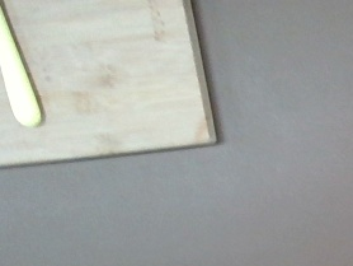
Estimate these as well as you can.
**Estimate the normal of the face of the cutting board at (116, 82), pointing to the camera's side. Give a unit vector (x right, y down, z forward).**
[-0.43, -0.02, -0.90]

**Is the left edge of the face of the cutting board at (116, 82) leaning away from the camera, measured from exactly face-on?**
yes

